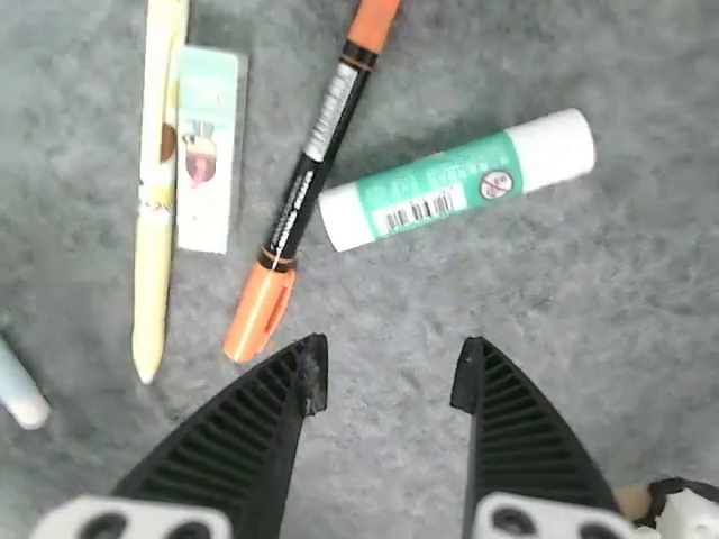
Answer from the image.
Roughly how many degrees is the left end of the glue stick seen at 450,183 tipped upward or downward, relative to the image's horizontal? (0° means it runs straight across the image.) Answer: Downward by 18 deg.
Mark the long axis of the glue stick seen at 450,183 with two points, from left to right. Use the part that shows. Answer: 324,225 and 593,137
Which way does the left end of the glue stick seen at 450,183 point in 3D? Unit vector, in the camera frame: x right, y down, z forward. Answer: x=-0.95, y=0.30, z=0.14
